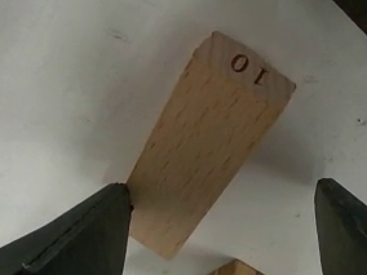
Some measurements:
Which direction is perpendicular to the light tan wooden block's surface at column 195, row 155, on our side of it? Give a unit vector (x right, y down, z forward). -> x=-0.31, y=0.58, z=-0.75
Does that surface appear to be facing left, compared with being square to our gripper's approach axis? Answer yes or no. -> yes
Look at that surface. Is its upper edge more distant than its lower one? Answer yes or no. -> no
